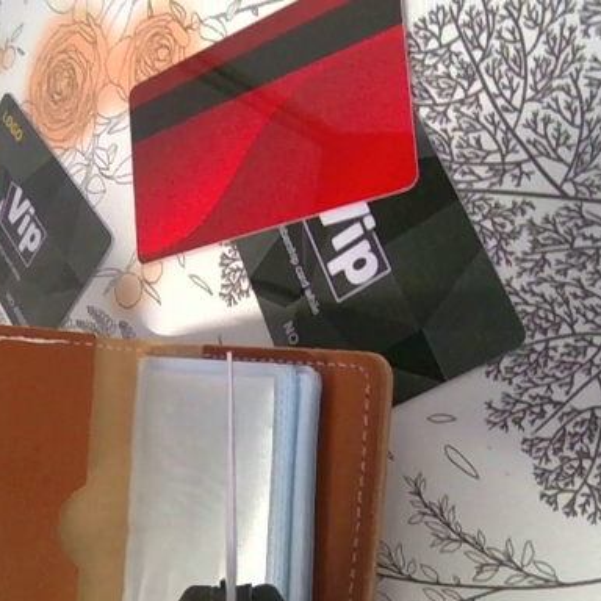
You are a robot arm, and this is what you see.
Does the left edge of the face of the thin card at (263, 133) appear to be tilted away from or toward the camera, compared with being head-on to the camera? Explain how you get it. Normal (right, down, forward): (-0.53, -0.12, -0.84)
Result: Away from the camera.
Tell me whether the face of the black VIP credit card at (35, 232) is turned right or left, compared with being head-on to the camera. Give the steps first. Normal (right, down, forward): (-0.54, -0.11, -0.84)
Result: Left.
